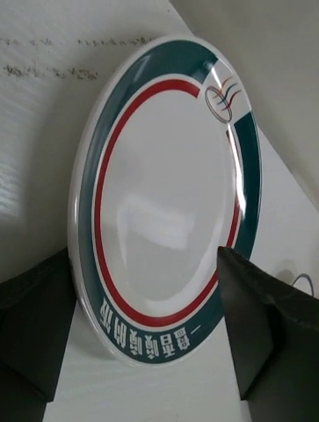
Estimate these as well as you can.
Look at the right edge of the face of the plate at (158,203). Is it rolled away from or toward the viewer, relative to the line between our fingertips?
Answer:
Away.
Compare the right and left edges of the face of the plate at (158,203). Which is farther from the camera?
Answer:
Right.
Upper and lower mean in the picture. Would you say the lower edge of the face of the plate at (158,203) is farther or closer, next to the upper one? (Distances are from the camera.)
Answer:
Farther.
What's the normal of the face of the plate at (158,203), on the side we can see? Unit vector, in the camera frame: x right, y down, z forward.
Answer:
x=0.78, y=0.12, z=-0.61
